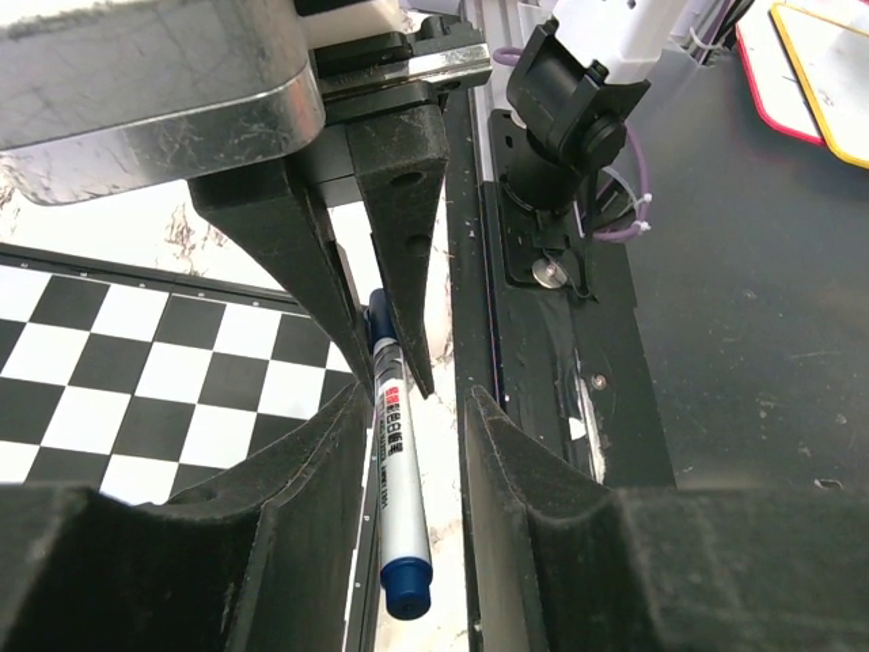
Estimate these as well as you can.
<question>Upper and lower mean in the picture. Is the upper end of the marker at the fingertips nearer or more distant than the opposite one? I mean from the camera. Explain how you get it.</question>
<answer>Ends: upper (379, 289); lower (412, 619)
Axis, lower to upper (right, down, forward): [-0.13, -0.46, 0.88]
Result: More distant</answer>
